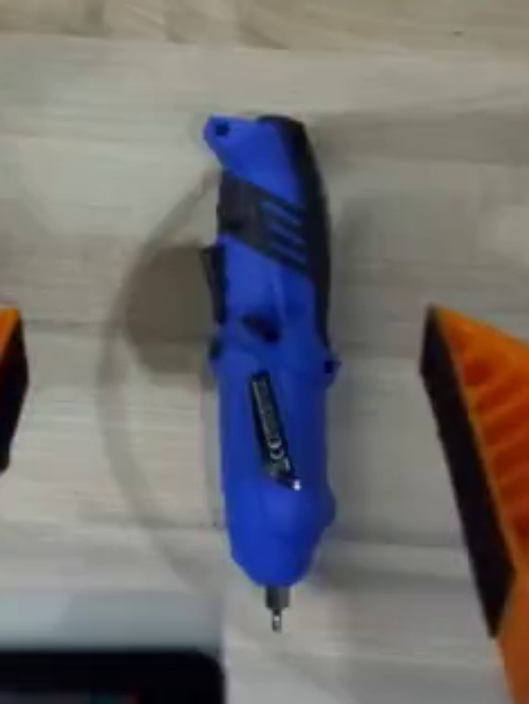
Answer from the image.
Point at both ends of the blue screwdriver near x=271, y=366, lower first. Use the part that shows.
x=274, y=630 and x=268, y=116
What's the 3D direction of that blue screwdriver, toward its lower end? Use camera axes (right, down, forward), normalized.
(0.01, 0.99, 0.10)
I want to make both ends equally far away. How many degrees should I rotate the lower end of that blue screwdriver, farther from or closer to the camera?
turn it closer to the camera by 8°
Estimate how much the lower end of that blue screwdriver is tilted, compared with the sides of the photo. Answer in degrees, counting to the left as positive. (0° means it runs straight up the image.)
-1
